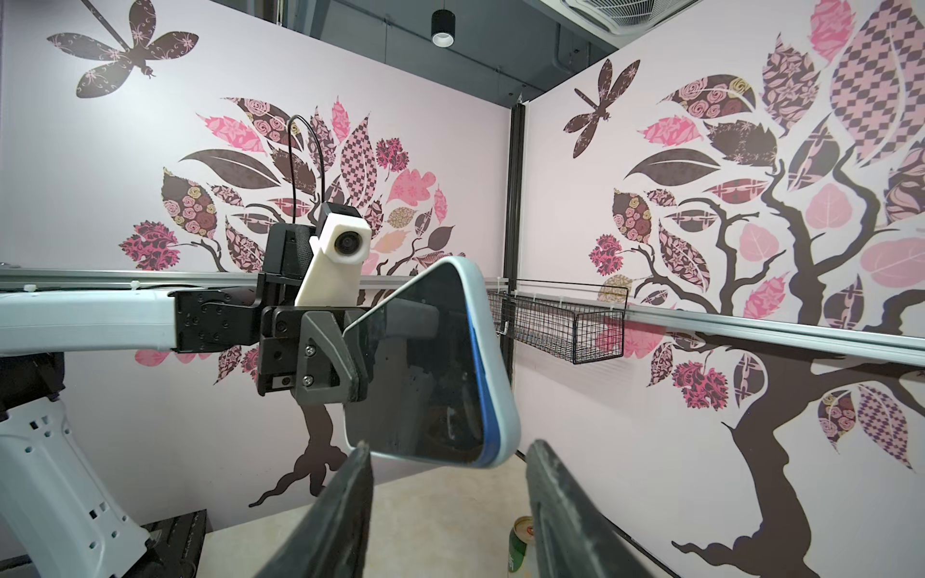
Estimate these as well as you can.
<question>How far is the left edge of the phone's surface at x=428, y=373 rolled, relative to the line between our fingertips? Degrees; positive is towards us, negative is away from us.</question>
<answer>-55</answer>
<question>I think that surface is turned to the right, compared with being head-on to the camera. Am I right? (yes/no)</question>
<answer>no</answer>
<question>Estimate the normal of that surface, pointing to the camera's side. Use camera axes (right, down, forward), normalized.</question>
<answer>[-0.80, 0.00, -0.60]</answer>
